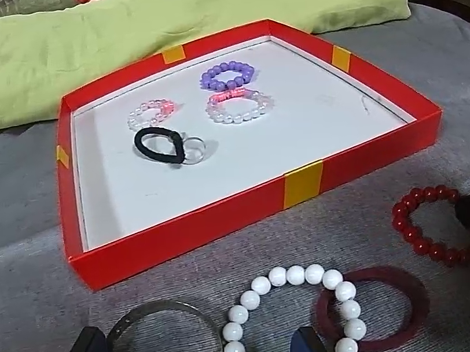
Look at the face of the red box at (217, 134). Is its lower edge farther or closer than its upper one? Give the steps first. Normal (right, down, forward): (-0.16, -0.74, -0.65)
Result: Closer.
